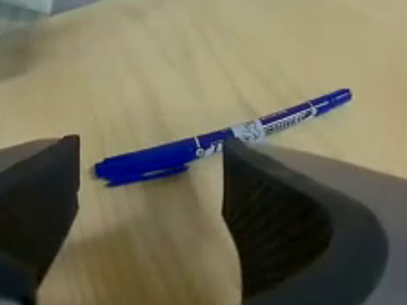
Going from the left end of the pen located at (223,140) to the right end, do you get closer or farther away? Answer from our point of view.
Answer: Farther away.
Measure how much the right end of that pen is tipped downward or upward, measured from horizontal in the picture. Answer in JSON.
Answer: {"direction": "up", "degrees": 18}
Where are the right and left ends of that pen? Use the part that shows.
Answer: (349,90) and (95,175)
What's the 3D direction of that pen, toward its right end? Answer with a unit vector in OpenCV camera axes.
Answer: x=0.95, y=-0.30, z=0.14
